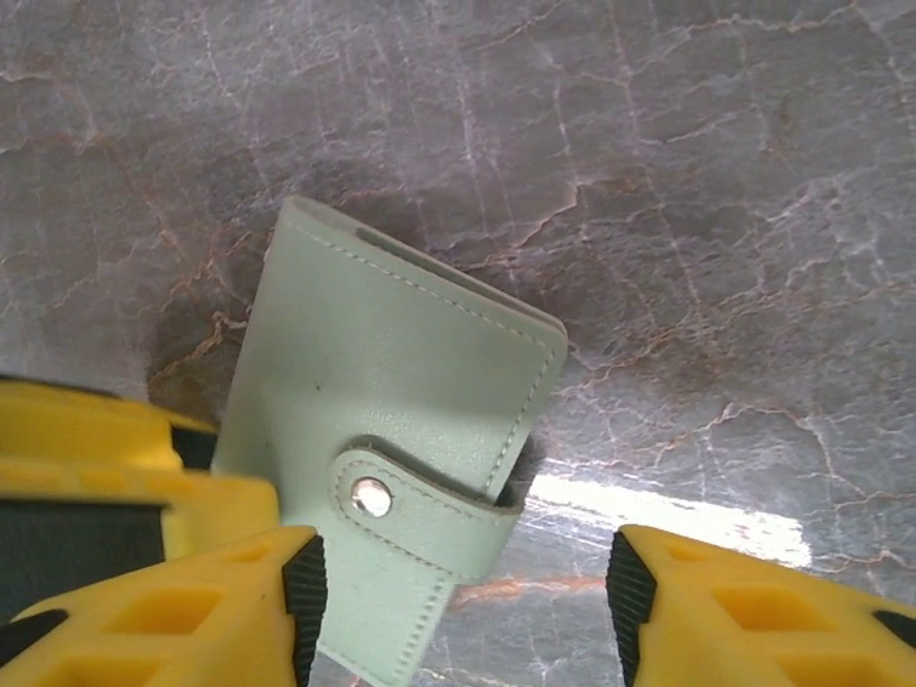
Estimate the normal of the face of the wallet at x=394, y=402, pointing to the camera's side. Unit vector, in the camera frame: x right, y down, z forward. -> [-0.29, 0.20, -0.94]
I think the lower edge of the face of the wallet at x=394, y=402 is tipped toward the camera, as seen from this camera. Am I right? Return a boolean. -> False
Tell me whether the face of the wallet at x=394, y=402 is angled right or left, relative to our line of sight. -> Left
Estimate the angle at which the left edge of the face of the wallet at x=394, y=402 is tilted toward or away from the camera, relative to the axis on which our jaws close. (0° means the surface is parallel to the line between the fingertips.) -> 16° away from the camera
